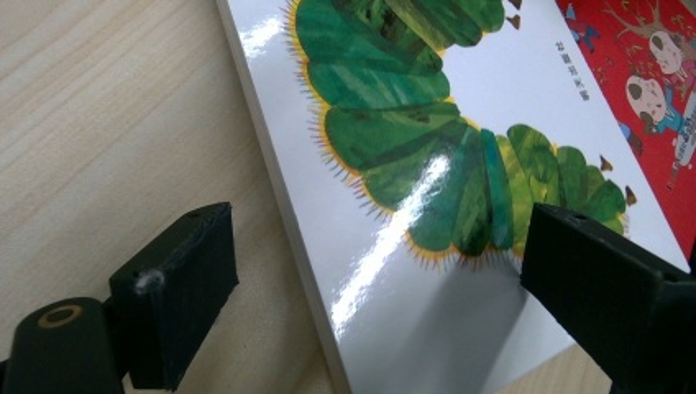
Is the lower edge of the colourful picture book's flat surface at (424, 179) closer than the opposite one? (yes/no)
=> yes
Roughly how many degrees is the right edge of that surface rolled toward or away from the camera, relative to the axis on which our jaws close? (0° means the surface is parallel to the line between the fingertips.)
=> away by 17 degrees
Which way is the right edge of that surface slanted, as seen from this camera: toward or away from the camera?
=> away
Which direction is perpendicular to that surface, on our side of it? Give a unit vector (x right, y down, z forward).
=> (0.29, -0.24, -0.93)
